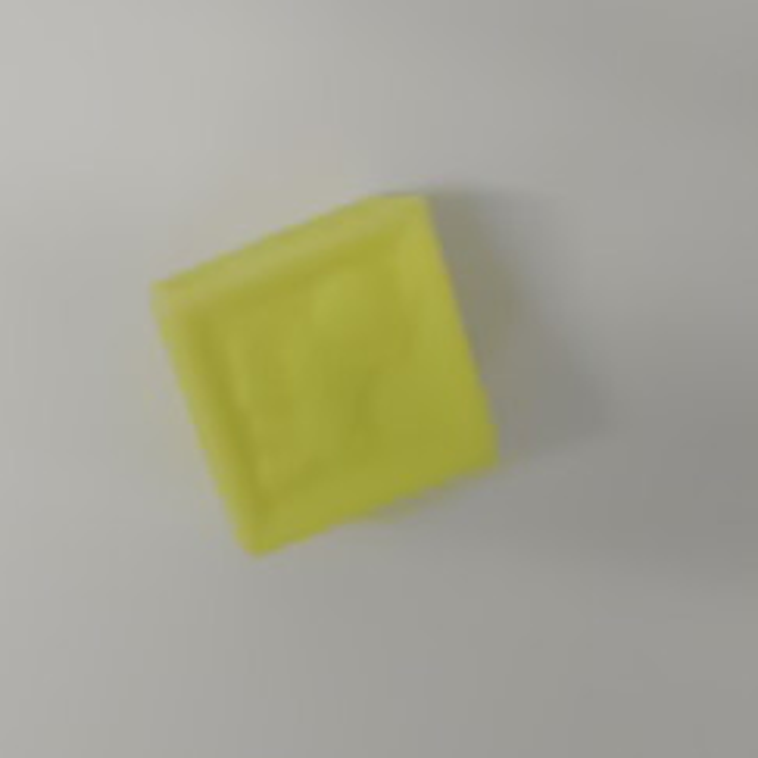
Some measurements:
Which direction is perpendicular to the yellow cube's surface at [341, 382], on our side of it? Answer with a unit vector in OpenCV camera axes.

x=0.09, y=0.06, z=-0.99

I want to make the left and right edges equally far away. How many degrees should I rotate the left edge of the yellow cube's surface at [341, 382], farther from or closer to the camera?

turn it farther from the camera by 4 deg

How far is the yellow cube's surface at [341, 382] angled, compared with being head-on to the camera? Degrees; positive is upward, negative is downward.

-3

